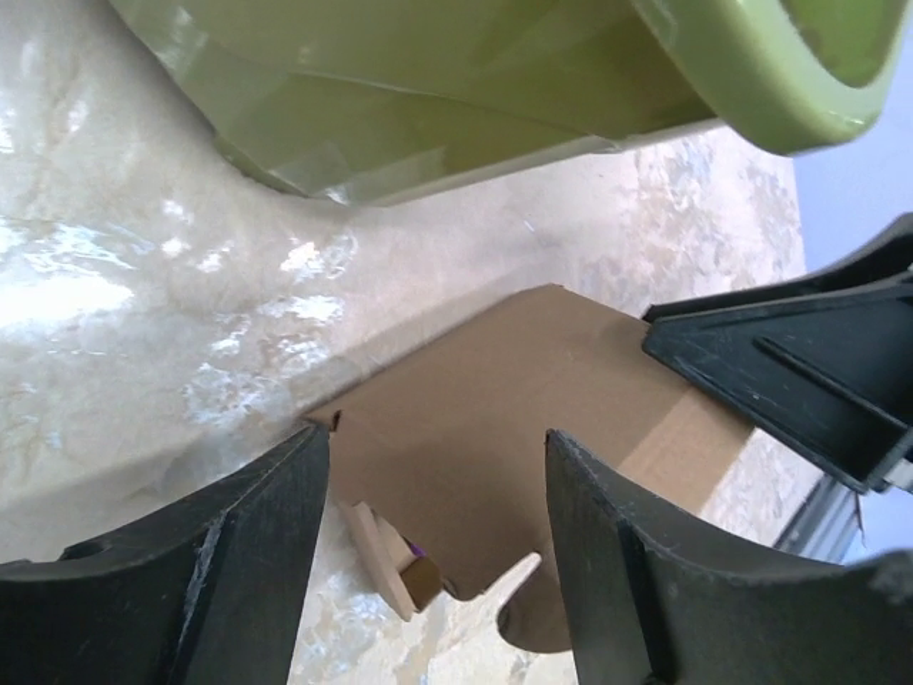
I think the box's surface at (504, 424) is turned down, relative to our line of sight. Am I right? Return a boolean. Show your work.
Normal (right, down, forward): (-0.10, -0.83, -0.55)
Result: False
